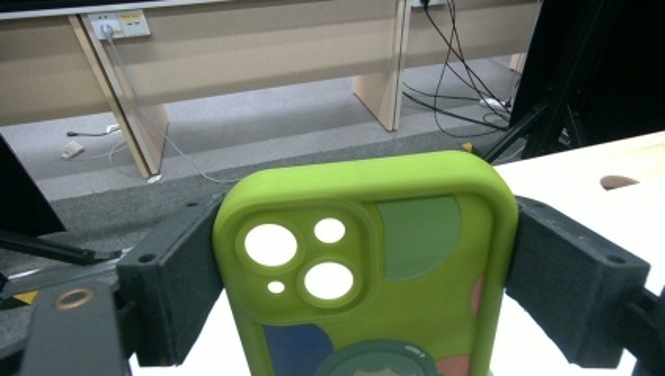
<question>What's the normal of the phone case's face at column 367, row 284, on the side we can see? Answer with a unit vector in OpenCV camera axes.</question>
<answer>x=0.06, y=0.39, z=-0.92</answer>
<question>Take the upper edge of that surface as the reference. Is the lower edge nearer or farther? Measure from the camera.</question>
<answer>Farther</answer>
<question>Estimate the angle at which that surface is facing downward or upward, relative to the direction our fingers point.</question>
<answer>Down by 5°</answer>
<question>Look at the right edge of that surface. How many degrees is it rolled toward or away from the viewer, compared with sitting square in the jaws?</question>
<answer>Away by 3°</answer>
